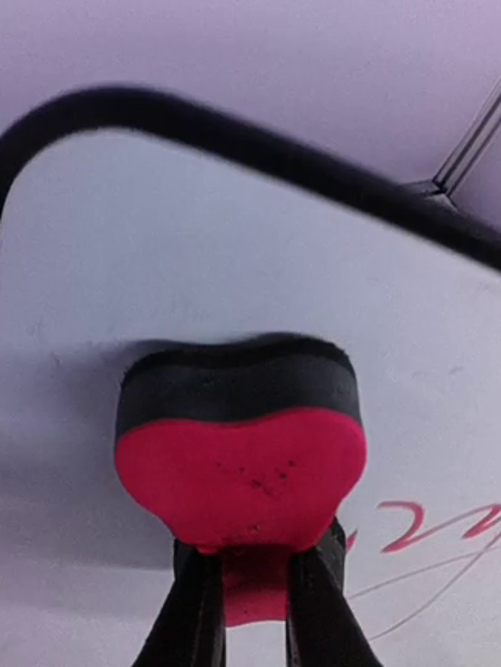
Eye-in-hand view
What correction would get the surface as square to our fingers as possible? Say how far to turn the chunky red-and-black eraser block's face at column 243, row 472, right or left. 0°.
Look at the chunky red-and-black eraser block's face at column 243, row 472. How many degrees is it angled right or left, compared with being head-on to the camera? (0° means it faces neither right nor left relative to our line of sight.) 0°.
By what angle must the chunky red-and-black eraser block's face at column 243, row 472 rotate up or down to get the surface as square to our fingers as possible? Turn it down by 2°.
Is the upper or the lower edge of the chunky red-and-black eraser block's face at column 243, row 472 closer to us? The upper edge.
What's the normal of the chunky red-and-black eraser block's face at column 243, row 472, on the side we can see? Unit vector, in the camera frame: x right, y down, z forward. (0.02, 0.47, -0.88)
